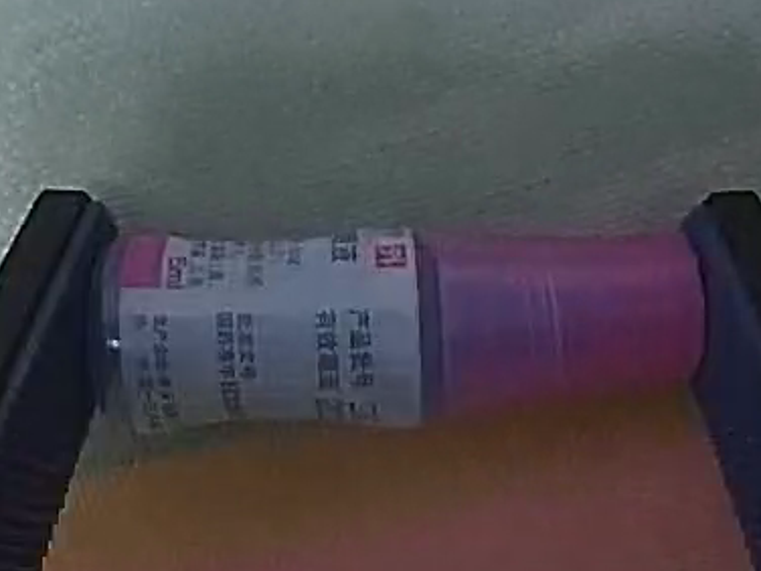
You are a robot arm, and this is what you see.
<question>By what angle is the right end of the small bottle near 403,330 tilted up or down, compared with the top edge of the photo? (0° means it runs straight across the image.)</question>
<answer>3 degrees up</answer>
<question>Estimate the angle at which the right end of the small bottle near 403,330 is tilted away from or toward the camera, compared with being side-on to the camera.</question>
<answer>4 degrees away</answer>
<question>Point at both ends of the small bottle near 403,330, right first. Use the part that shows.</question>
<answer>704,308 and 102,335</answer>
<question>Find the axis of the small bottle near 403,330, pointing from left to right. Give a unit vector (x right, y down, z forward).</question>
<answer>[1.00, -0.04, 0.06]</answer>
